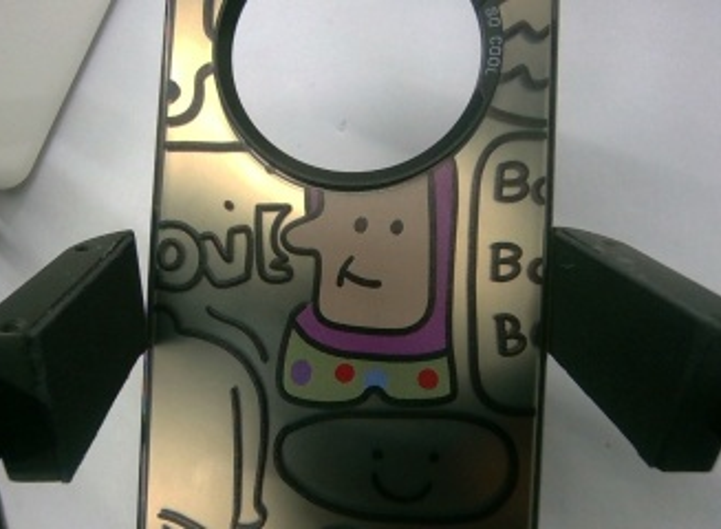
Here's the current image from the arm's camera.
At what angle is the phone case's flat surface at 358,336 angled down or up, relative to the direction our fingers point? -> 21 degrees up
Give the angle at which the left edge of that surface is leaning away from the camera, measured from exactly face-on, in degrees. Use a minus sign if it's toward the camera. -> -2
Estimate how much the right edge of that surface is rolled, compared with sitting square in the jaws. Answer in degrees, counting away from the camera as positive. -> -5
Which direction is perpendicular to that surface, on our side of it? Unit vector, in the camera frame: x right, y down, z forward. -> (0.03, -0.05, -1.00)
